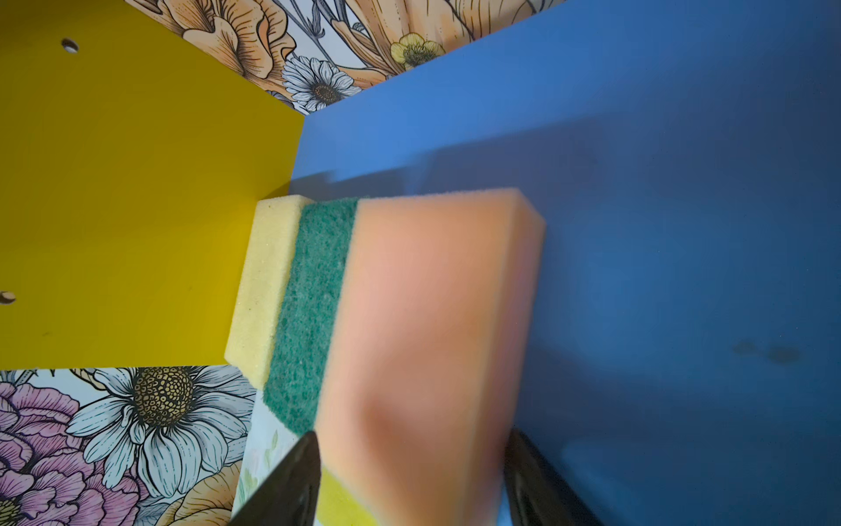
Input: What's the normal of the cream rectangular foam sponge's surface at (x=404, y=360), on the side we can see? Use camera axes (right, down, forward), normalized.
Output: (-0.58, -0.22, -0.78)
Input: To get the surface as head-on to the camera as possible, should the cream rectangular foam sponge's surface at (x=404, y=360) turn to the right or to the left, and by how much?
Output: Turn it to the right by 39 deg.
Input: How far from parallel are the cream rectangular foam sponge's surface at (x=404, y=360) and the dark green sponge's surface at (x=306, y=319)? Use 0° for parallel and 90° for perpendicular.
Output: 4 deg.
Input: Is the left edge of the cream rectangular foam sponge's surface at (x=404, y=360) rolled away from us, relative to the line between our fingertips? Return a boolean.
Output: True
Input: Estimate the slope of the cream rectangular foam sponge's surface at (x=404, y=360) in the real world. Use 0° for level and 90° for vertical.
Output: 4 deg.
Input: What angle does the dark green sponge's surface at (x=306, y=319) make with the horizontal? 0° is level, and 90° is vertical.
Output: 0 deg.
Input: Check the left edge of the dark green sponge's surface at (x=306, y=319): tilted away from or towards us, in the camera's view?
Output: Away from us.
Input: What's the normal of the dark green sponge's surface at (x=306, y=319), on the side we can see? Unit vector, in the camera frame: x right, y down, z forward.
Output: (-0.64, -0.20, -0.74)
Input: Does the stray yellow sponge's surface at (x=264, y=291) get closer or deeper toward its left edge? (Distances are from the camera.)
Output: Deeper.
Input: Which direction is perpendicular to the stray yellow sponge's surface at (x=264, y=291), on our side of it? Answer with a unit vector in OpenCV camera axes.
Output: (-0.62, -0.20, -0.76)
